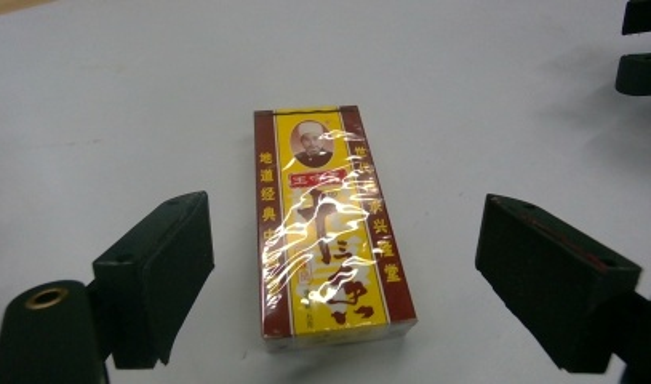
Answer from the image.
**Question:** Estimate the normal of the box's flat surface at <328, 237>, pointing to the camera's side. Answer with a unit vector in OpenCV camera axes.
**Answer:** (0.06, -0.57, -0.82)

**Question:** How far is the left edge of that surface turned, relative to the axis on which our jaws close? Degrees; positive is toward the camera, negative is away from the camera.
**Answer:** 2

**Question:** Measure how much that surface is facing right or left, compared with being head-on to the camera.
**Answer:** right by 5 degrees

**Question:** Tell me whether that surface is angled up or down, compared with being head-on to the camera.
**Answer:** up

